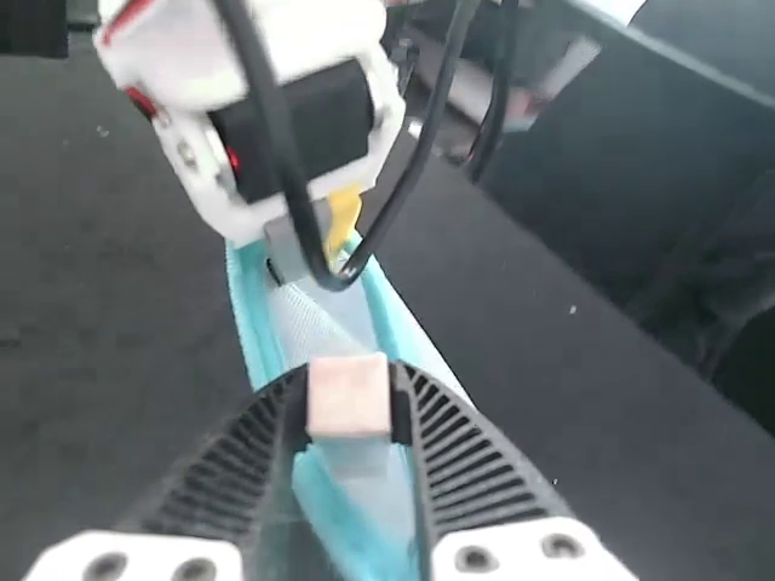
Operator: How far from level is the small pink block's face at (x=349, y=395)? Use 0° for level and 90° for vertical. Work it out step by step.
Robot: Normal (right, down, forward): (0.02, -0.38, -0.92)
Up: (0.30, -0.69, -0.66)
Result: 28°
